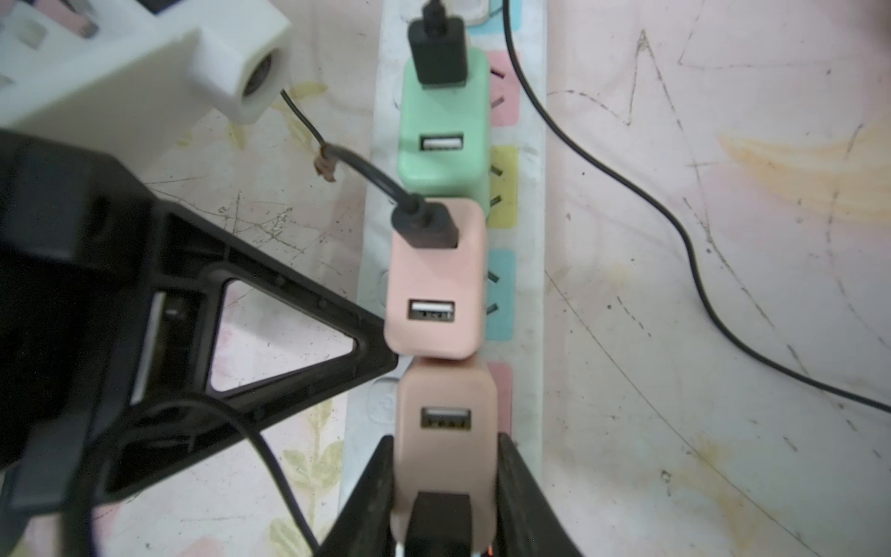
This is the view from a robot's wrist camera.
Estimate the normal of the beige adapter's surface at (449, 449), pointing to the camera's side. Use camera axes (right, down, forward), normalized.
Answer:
(-0.05, -0.15, -0.99)
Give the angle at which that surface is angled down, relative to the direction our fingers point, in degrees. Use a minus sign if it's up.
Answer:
-36
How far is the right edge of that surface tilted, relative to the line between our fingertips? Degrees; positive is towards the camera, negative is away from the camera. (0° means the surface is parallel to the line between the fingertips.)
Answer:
3
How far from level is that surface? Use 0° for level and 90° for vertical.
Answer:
4 degrees
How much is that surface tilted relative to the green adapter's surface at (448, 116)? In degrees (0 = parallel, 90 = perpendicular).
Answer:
4 degrees
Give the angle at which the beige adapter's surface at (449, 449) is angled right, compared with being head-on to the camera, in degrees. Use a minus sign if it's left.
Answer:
-2
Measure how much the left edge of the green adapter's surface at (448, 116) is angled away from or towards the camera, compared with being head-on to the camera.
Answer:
7 degrees away from the camera
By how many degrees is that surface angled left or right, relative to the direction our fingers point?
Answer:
8 degrees left
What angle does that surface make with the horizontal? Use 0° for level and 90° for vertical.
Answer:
1 degree
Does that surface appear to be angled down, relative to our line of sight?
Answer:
Nope
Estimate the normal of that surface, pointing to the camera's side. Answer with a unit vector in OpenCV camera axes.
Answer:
(-0.11, -0.13, -0.99)
